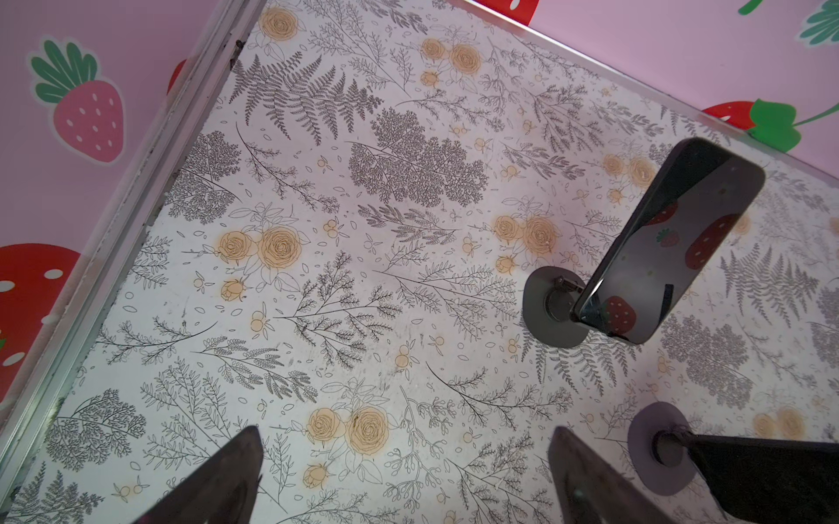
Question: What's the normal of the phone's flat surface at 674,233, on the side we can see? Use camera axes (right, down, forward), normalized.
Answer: (-0.03, 0.30, -0.95)

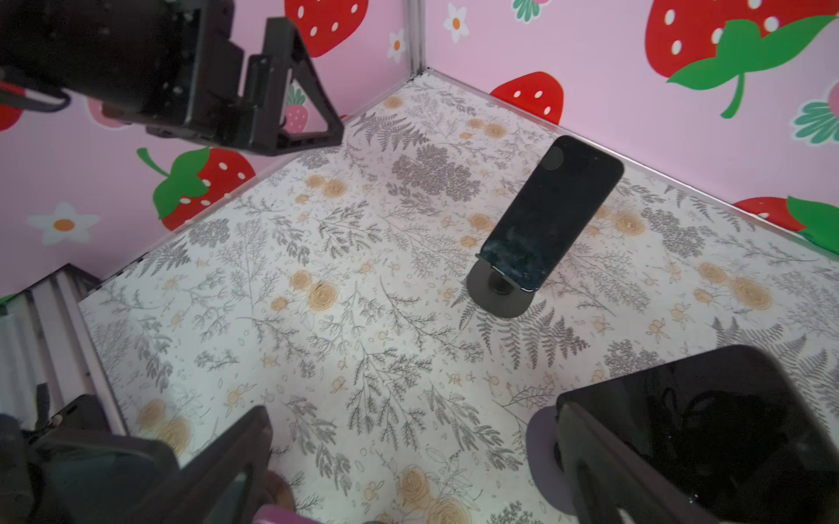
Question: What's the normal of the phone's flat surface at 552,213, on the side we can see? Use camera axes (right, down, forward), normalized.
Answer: (-0.36, -0.09, -0.93)

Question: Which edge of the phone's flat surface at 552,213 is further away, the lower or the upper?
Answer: upper

